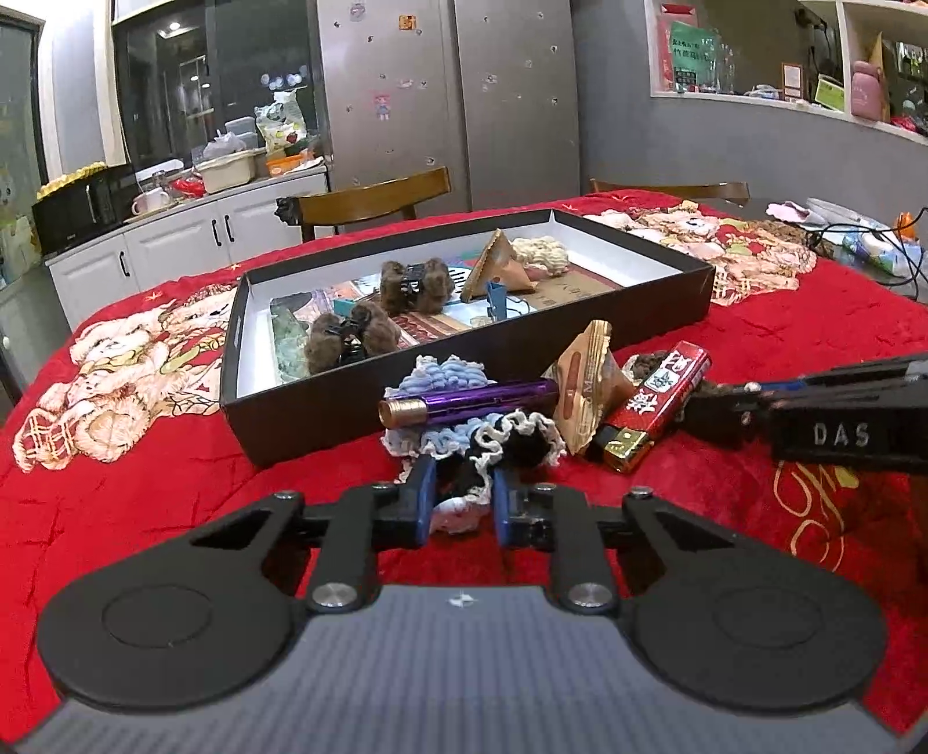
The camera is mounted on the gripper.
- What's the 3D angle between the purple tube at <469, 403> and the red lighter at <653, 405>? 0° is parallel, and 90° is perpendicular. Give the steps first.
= Ends: right <558, 389>; left <379, 417>
Axis, left to right (right, down, forward): [0.90, -0.12, 0.41]
Other ends: upper <699, 344>; lower <605, 463>
Other axis, lower to upper: [0.72, -0.61, 0.32]
Result: 31°
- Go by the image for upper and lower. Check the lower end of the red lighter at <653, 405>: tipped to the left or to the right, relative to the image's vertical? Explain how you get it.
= Ends: lower <605, 463>; upper <699, 344>
Result: left
